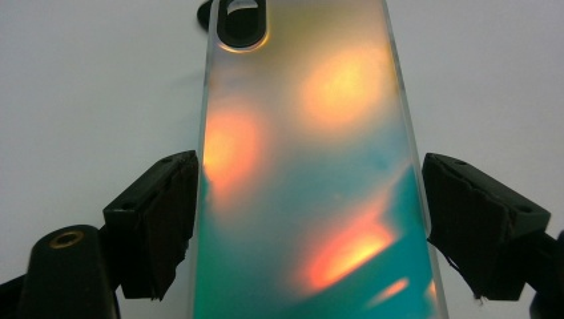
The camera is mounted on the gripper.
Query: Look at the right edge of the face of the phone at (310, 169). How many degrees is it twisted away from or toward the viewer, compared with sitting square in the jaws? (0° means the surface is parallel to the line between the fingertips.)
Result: 1 degree away from the viewer
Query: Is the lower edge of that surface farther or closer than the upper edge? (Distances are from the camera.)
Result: closer
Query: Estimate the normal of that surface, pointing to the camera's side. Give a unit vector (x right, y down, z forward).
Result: [0.02, -0.34, -0.94]
